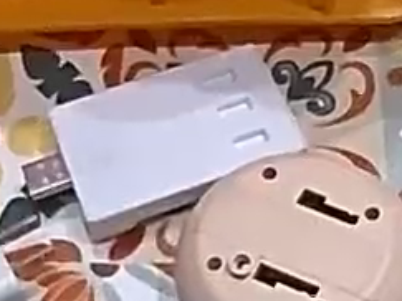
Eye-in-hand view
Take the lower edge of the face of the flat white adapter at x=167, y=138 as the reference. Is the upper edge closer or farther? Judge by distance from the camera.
Farther.
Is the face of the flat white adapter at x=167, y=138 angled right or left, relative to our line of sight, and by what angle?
Left by 4°.
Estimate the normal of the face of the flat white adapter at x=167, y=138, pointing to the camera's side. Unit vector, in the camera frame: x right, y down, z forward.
x=-0.04, y=-0.56, z=-0.83
